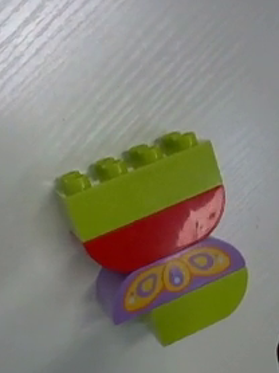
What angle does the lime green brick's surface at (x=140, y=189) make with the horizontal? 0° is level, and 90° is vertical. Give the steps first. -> Normal (right, down, forward): x=0.28, y=0.07, z=-0.96
Up: x=0.29, y=0.10, z=-0.95
Result: 2°
